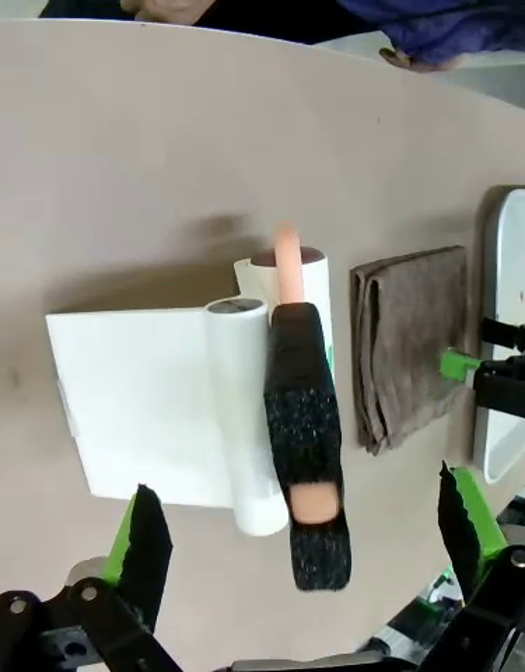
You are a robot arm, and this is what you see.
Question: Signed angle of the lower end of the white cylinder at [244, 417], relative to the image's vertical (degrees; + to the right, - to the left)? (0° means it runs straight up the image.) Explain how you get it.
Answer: Ends: lower [257, 536]; upper [232, 298]
Result: 6

